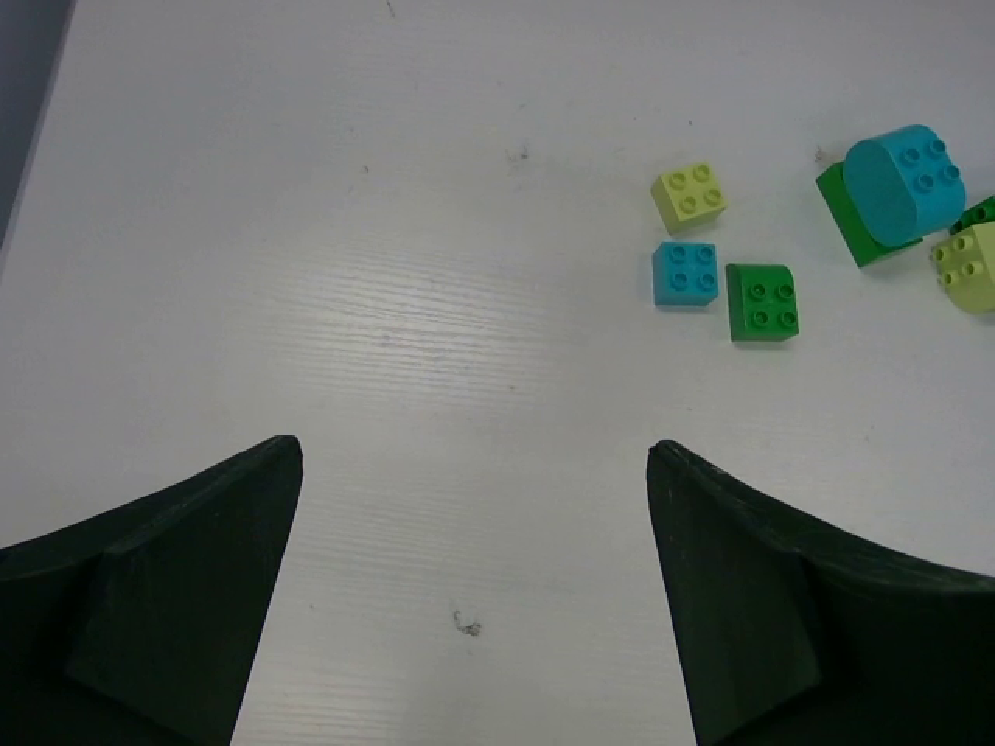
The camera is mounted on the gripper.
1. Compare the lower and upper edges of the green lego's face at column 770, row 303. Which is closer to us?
lower
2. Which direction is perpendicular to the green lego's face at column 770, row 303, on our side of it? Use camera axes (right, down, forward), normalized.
x=0.04, y=-0.22, z=-0.97
